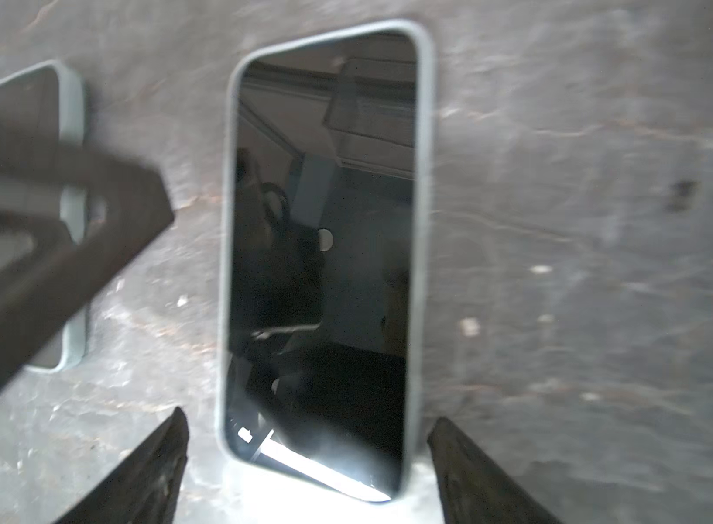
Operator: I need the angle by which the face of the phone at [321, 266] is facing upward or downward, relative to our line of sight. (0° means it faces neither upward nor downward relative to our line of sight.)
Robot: Upward by 1°
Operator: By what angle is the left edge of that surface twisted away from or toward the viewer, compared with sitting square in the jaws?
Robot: Away from the viewer by 19°
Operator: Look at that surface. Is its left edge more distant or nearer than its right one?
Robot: More distant
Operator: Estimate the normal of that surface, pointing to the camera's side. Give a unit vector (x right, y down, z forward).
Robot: [-0.16, -0.03, -0.99]
